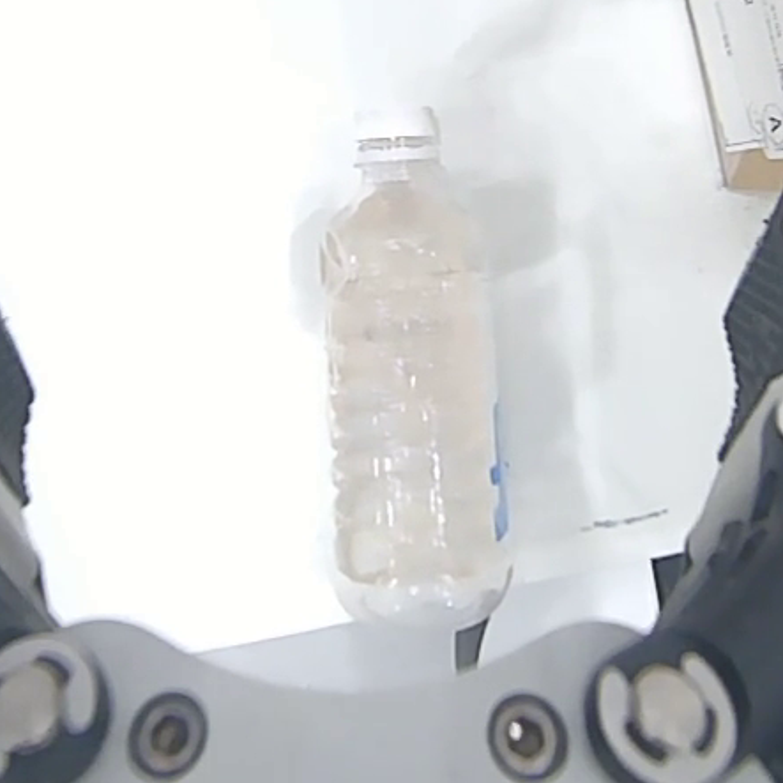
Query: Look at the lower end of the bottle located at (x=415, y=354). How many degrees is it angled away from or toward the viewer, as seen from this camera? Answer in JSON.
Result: {"direction": "toward", "degrees": 3}
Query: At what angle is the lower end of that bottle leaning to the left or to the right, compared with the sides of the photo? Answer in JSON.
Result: {"direction": "right", "degrees": 6}
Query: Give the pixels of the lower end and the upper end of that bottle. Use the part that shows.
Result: (x=442, y=629) and (x=390, y=111)
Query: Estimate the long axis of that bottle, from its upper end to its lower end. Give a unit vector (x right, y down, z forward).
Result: [0.09, 1.00, -0.02]
